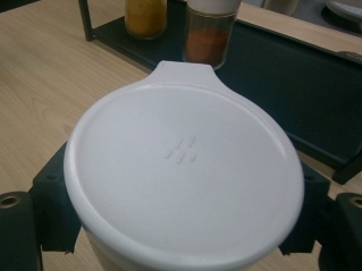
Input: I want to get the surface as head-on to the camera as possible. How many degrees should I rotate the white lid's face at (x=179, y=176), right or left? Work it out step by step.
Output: Normal (right, down, forward): (0.15, -0.65, -0.74)
Result: turn it 10 degrees left
